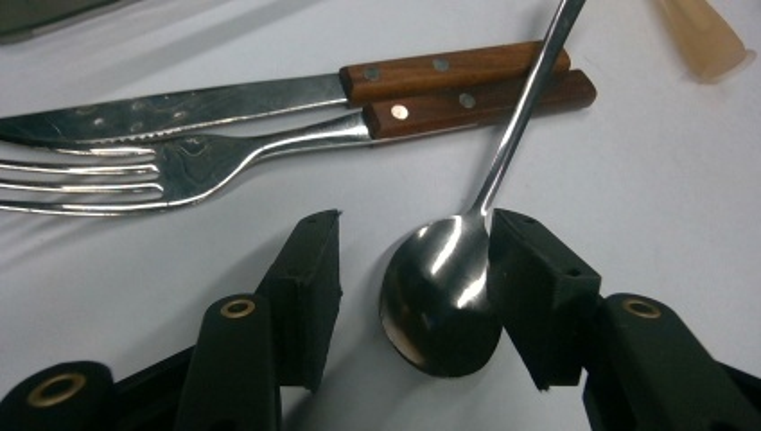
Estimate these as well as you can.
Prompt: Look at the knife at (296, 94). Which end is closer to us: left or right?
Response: Left

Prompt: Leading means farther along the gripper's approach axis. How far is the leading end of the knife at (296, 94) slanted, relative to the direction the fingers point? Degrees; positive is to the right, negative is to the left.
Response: 70

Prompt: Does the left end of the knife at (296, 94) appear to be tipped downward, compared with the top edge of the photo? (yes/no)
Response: Yes

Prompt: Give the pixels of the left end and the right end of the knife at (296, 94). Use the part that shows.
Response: (1, 140) and (539, 56)

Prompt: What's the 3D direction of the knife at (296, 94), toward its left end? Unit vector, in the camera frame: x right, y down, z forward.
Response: (-0.93, 0.24, -0.27)

